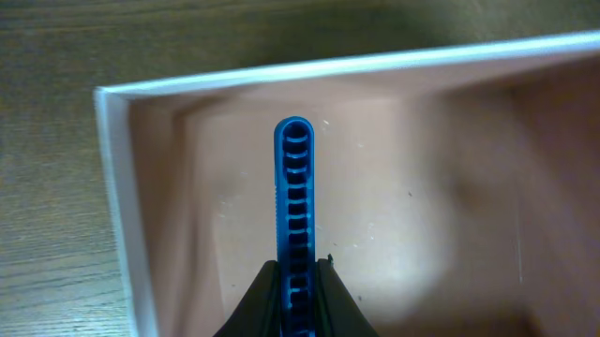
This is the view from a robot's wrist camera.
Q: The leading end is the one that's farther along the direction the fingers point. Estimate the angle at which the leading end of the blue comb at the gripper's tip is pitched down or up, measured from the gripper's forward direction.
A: 65 degrees up.
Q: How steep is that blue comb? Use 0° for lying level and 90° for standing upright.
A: 2 degrees.
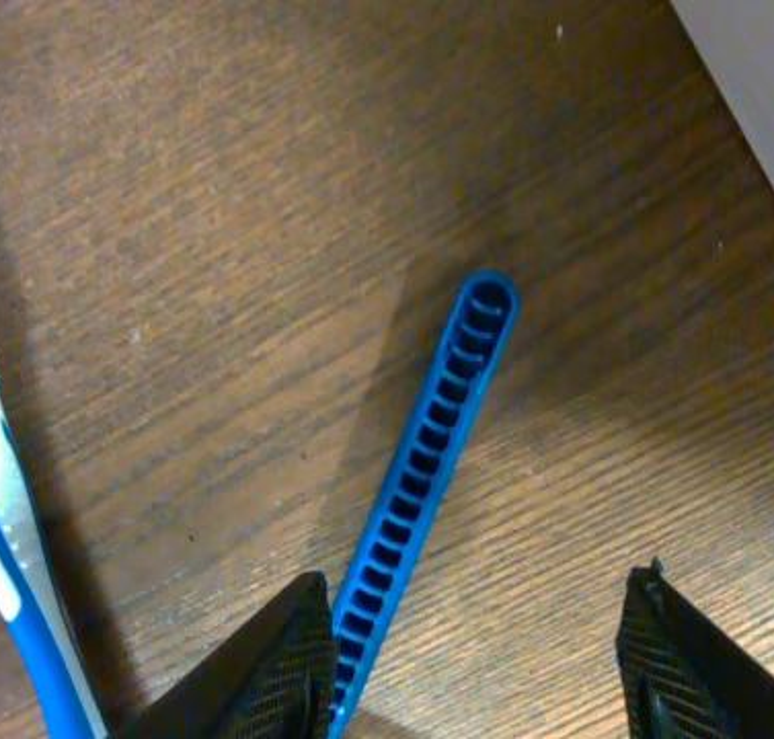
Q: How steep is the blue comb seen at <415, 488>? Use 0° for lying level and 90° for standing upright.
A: 3 degrees.
